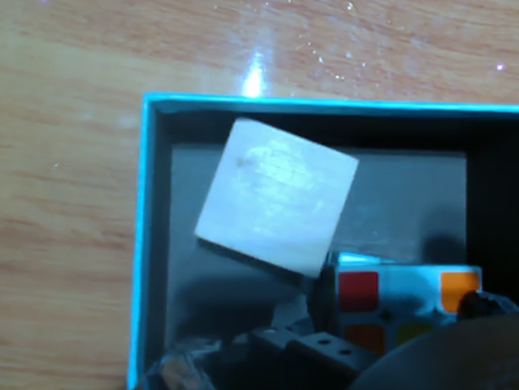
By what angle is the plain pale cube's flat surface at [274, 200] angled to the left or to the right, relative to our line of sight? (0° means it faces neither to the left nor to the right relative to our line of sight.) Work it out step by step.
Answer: Normal (right, down, forward): [0.05, -0.06, -1.00]
Result: To the right by 4 degrees.
